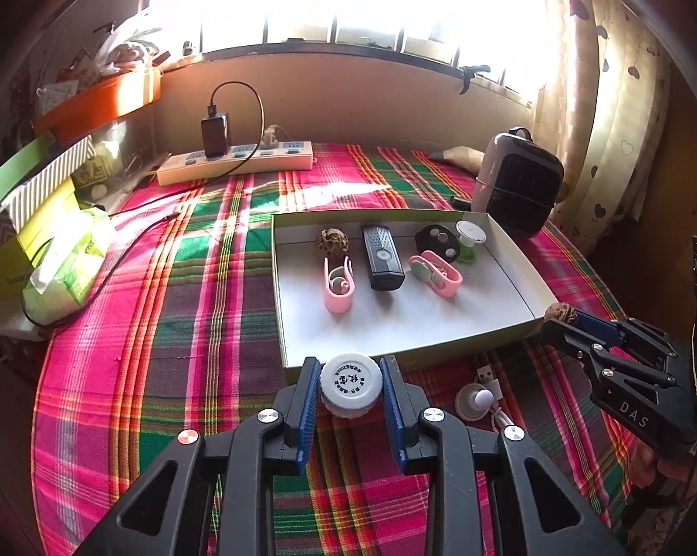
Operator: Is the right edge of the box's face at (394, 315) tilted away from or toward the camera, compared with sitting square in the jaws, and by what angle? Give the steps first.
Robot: Normal (right, down, forward): x=0.12, y=-0.68, z=-0.72
Line between the fingertips: x=1.00, y=0.01, z=0.01
Result: 6 degrees away from the camera.
